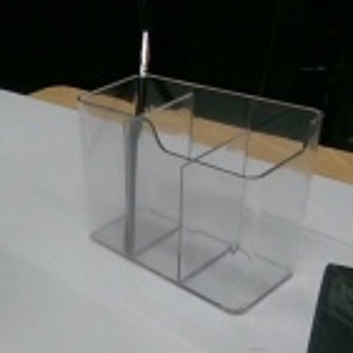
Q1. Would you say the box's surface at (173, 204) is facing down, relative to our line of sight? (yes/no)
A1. yes

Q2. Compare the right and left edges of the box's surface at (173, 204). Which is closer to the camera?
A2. right

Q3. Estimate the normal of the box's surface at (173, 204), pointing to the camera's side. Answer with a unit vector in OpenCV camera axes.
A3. (-0.64, 0.34, -0.69)

